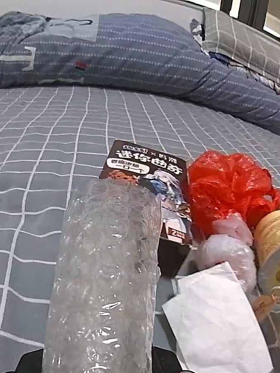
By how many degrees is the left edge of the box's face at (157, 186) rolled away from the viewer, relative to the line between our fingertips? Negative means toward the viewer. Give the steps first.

Normal (right, down, forward): [0.26, -0.79, -0.55]
Line between the fingertips: [0.98, 0.04, 0.18]
Result: -7

